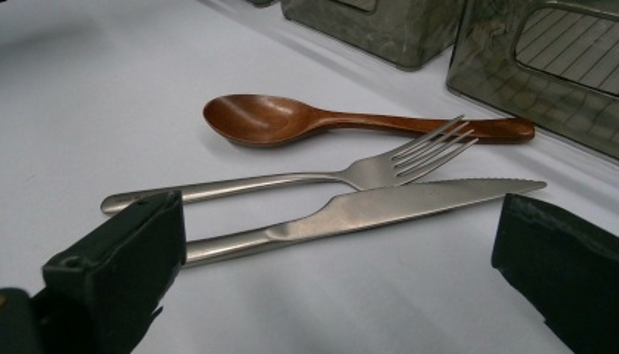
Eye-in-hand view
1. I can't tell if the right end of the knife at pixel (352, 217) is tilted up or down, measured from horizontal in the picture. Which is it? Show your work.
Ends: right (541, 171); left (183, 256)
Result: Up.
